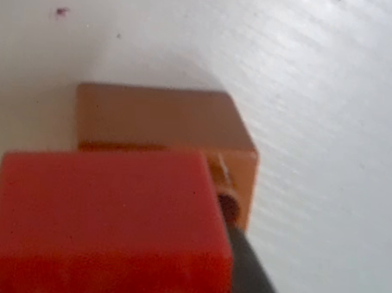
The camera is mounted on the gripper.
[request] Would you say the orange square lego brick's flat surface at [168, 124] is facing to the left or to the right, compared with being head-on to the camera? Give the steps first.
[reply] Normal (right, down, forward): [0.14, -0.81, -0.57]
Result: To the right
